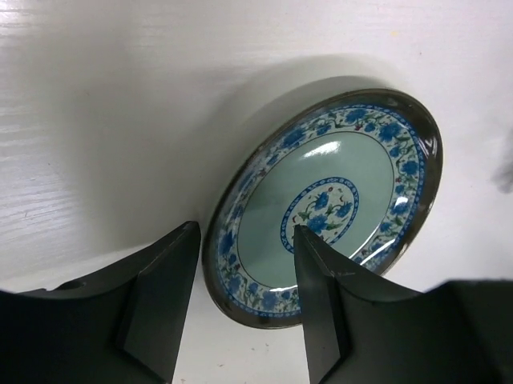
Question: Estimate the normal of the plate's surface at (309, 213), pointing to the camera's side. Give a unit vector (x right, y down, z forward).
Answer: [0.45, 0.45, -0.77]

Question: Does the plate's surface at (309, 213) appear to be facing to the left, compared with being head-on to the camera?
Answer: no

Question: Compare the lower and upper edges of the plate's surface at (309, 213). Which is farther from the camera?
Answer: lower

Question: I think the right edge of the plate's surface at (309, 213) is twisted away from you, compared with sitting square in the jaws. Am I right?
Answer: yes

